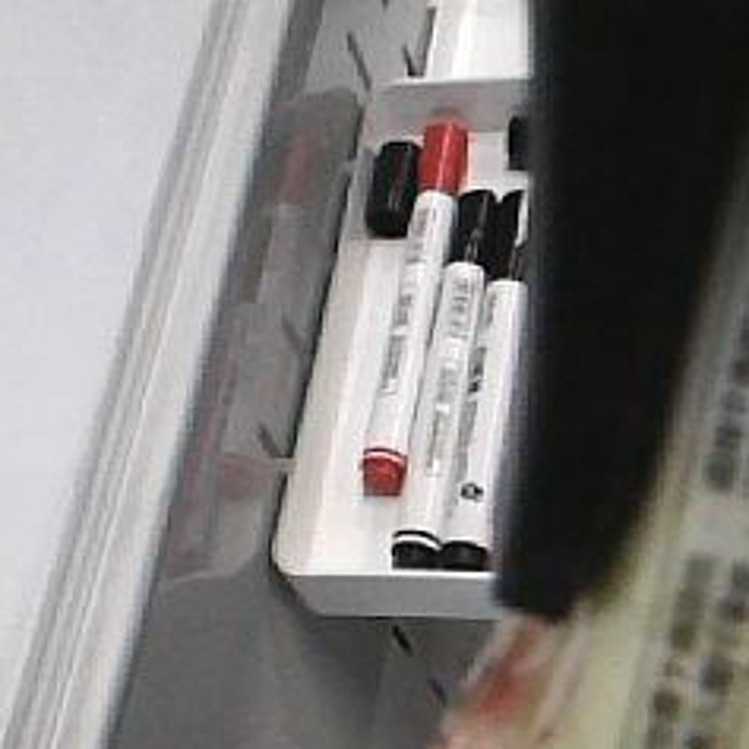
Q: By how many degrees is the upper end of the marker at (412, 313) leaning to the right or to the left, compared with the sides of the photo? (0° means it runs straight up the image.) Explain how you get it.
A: Ends: upper (452, 120); lower (374, 494)
Result: 12° to the right
